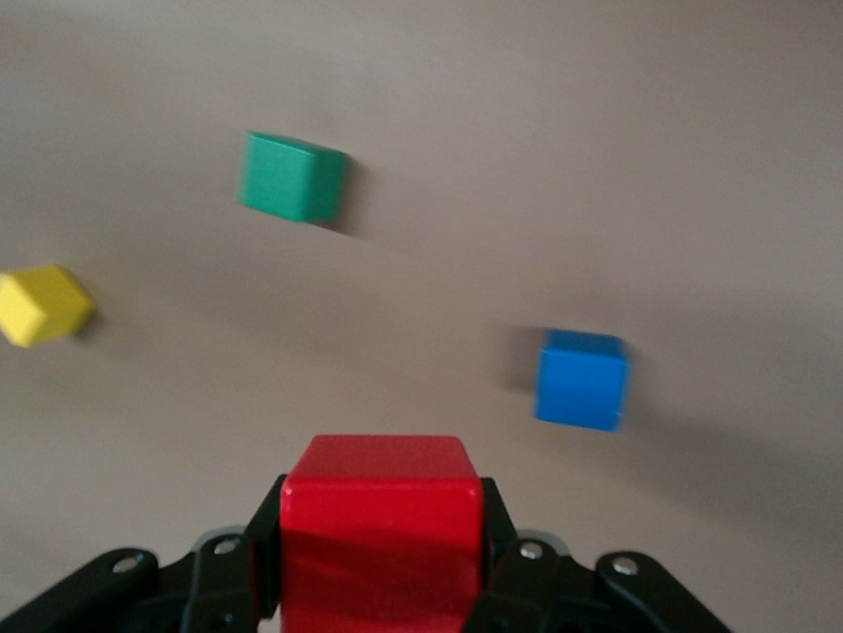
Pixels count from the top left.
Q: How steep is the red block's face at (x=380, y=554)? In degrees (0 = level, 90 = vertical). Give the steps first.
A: Normal (right, down, forward): [0.03, 0.03, -1.00]
Up: [-0.29, 0.24, -0.93]
Result: 23°
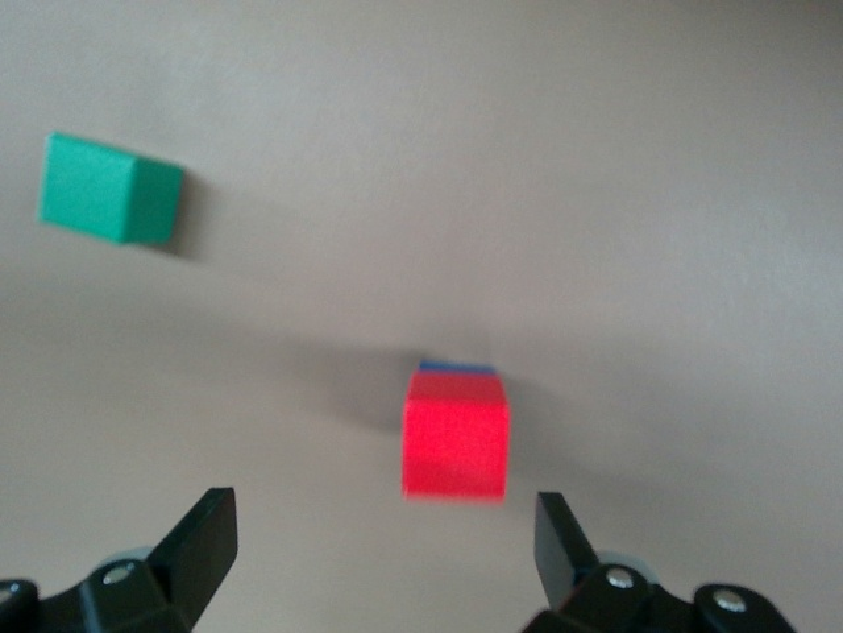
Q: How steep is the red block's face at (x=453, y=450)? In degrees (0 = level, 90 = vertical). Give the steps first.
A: Normal (right, down, forward): [-0.04, 0.13, -0.99]
Up: [-0.05, 0.17, -0.98]
Result: 2°
